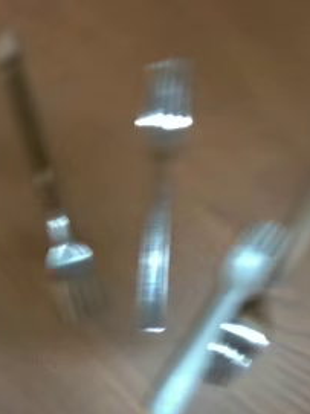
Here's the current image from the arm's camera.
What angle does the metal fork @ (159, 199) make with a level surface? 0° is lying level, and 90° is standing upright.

0°.

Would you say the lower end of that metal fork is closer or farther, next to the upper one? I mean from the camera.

Closer.

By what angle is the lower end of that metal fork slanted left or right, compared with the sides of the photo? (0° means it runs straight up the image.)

4° left.

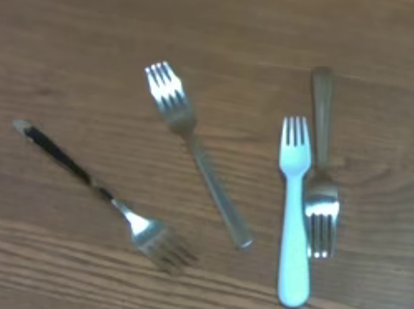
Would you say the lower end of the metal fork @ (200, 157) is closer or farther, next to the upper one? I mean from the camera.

Closer.

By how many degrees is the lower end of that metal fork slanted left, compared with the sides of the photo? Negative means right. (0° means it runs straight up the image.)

-27

